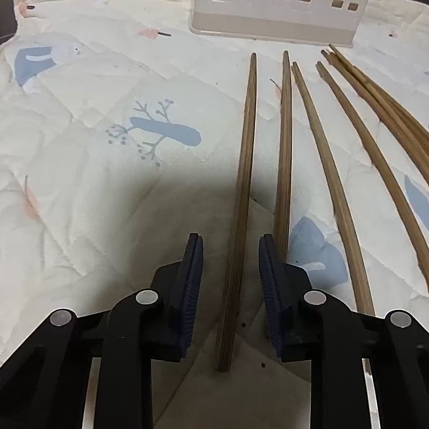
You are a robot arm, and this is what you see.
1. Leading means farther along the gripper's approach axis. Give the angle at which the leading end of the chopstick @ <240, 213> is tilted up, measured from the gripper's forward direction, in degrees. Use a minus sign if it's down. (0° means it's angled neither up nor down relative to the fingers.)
36
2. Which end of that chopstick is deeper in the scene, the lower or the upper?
Upper
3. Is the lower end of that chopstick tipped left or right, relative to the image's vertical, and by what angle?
Left by 6 degrees
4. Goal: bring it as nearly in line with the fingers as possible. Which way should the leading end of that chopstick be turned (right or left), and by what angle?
Turn it left by 8 degrees
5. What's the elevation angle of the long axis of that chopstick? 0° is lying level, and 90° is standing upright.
0 degrees
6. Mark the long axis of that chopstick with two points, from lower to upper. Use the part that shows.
<222, 371> and <255, 53>
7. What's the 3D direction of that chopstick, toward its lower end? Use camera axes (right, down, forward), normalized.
(-0.14, 0.86, -0.49)
